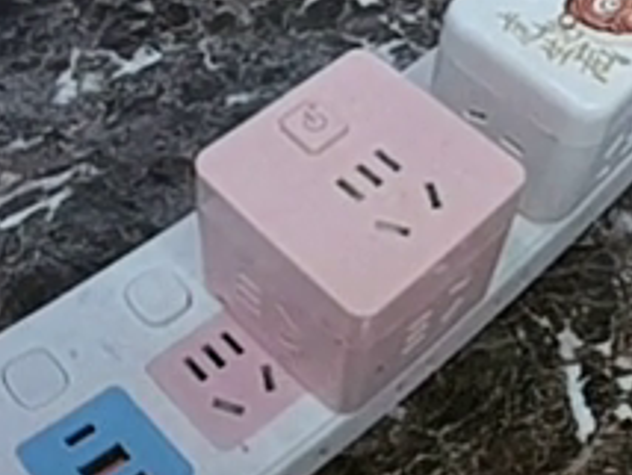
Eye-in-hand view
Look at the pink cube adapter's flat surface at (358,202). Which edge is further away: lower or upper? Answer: the upper edge
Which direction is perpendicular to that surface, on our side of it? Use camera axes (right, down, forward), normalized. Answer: [0.04, -0.51, -0.86]
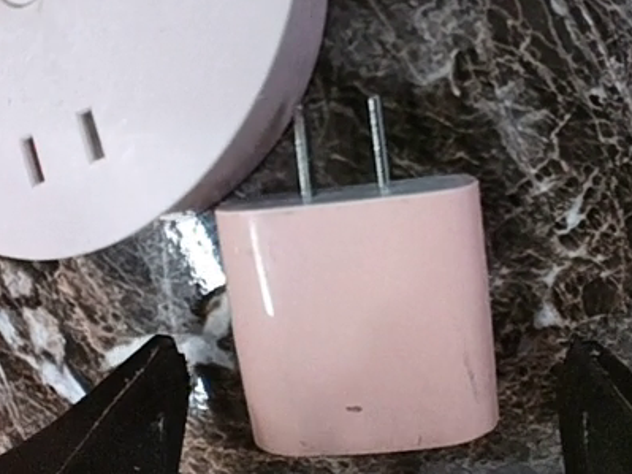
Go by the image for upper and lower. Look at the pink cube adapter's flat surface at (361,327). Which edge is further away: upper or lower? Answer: the lower edge
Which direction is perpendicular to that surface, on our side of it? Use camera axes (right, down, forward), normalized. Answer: [-0.12, 0.19, -0.97]
